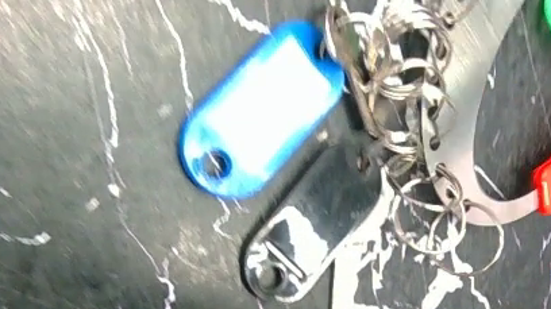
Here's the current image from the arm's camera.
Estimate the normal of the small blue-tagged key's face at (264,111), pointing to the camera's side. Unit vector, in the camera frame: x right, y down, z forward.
[0.45, -0.06, -0.89]

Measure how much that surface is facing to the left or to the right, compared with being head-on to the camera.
26° right

